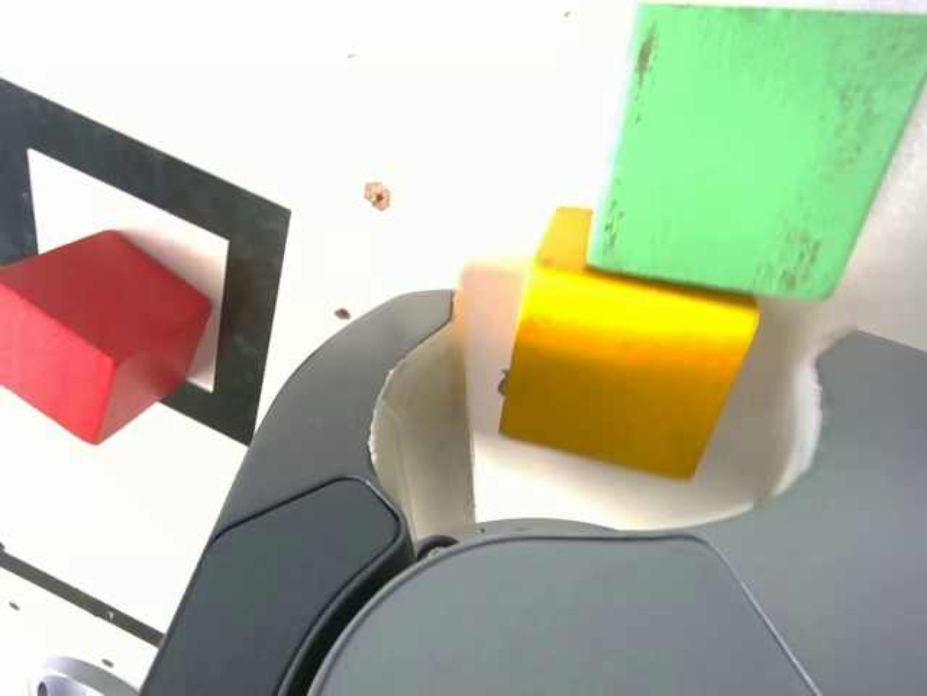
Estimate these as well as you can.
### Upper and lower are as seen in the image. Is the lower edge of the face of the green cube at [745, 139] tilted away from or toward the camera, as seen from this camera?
Away

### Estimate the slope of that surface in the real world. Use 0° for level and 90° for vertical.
2°

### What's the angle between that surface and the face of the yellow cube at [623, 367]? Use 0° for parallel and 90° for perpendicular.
2°

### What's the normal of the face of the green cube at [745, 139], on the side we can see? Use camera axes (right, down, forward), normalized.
[-0.25, 0.47, -0.85]

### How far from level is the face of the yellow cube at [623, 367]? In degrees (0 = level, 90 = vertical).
3°

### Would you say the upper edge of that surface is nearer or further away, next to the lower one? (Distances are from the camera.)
Nearer

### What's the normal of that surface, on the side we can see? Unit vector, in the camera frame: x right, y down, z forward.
[-0.25, 0.44, -0.86]

